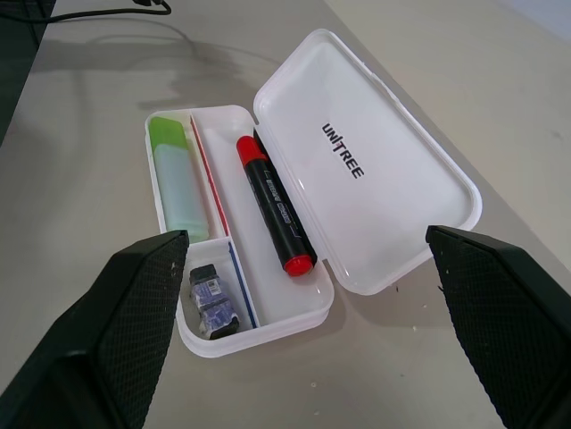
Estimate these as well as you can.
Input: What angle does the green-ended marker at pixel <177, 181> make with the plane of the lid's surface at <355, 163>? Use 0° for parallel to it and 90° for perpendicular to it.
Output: 2°
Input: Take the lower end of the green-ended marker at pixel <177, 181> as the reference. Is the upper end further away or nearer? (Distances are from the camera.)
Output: Further away
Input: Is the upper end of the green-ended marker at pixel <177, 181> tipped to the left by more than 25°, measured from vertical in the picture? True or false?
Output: False
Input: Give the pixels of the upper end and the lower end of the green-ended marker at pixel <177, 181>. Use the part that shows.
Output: <162, 115> and <192, 243>
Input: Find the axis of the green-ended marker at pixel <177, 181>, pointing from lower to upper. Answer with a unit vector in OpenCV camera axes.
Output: [-0.33, -0.80, 0.50]
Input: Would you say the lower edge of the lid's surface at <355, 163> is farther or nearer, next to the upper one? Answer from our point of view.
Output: Nearer
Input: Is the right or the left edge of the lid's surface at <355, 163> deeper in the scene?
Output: Left
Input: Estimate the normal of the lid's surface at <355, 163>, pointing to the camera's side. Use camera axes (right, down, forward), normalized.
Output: [-0.65, -0.22, -0.73]
